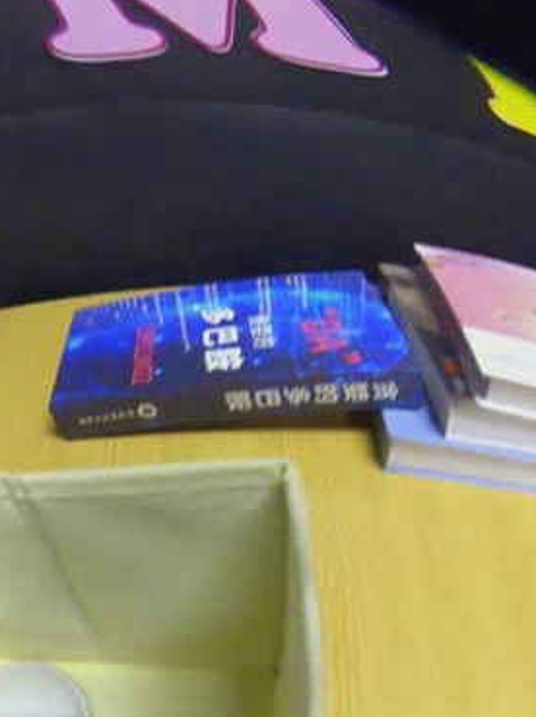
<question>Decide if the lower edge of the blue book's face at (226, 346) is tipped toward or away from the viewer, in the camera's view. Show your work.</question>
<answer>Normal (right, down, forward): x=-0.17, y=-0.81, z=-0.56
Result: toward</answer>
